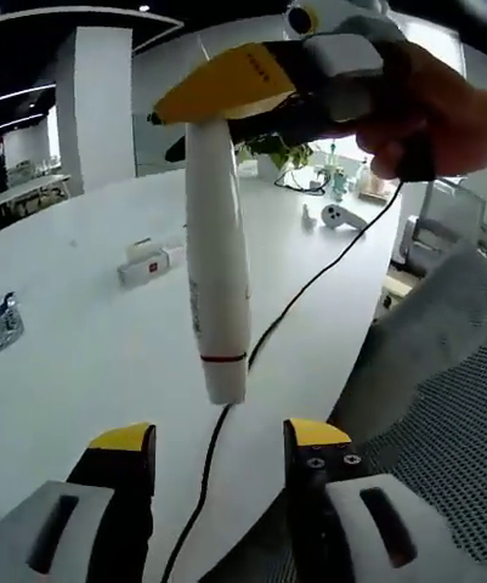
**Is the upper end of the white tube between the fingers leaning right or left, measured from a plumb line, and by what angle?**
left by 5 deg

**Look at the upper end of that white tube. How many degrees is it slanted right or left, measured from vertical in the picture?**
left by 4 deg

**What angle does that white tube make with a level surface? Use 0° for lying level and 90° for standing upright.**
74 deg

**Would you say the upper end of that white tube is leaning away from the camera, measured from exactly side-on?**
no

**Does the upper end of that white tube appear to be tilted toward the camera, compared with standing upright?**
no

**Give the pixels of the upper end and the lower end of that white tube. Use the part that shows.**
column 205, row 121 and column 227, row 403

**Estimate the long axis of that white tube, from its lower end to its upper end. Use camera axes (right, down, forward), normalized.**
[-0.04, -0.94, -0.34]

